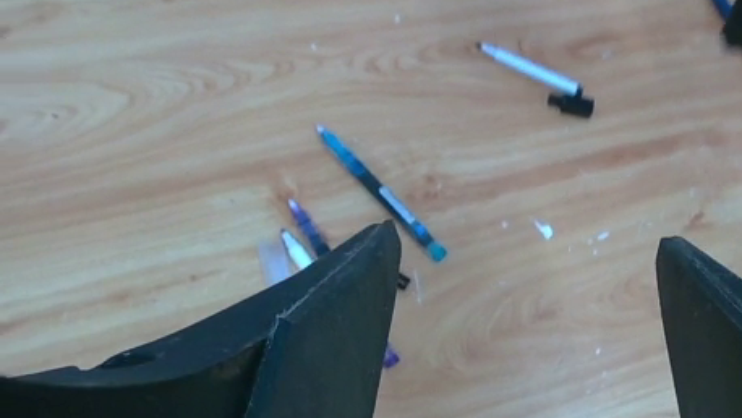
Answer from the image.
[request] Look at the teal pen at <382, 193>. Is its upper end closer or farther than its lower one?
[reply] farther
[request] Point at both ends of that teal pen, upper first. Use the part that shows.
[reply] <317, 126> and <444, 258>
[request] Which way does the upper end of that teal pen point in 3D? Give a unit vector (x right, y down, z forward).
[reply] [-0.66, -0.71, 0.25]
